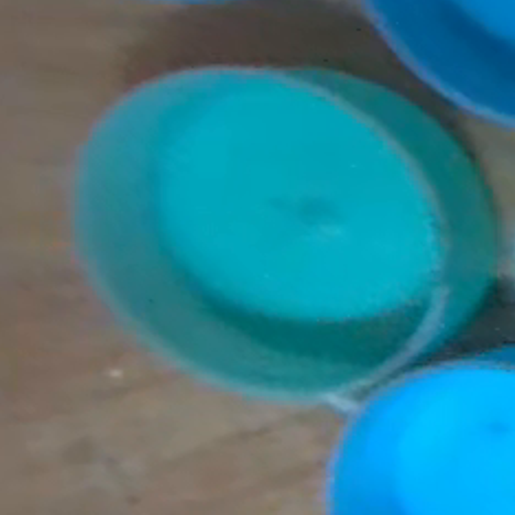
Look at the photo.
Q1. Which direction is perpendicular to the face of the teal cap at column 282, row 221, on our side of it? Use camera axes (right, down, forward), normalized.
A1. [-0.53, 0.27, -0.80]

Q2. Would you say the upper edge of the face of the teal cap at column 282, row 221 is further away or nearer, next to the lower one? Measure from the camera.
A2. Nearer

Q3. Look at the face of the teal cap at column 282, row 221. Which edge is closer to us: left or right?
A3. Right

